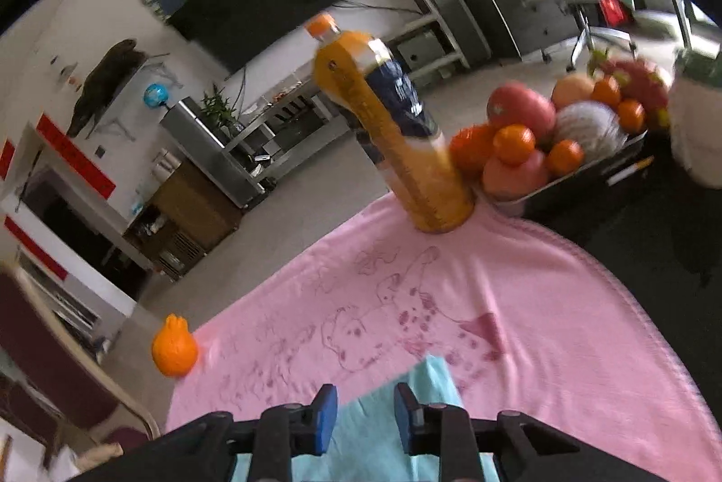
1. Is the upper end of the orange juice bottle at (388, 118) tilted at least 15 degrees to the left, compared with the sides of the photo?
yes
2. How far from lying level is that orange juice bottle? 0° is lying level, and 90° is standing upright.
88 degrees
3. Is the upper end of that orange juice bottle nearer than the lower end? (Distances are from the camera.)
yes
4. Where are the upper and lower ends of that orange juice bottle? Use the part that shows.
(316, 15) and (451, 230)
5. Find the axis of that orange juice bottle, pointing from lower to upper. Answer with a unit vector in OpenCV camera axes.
x=-0.53, y=-0.70, z=-0.49
